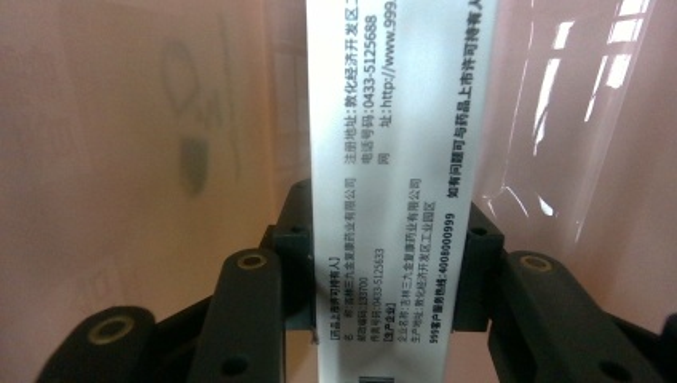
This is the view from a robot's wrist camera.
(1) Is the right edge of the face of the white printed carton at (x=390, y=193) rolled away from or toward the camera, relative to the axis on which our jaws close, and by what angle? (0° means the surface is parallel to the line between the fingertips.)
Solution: Toward the camera by 3 deg
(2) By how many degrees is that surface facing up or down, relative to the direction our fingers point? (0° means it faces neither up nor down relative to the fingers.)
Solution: Down by 4 deg
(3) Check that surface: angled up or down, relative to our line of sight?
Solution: Down
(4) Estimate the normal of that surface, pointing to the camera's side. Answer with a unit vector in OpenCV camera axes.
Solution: (-0.04, 0.37, -0.93)
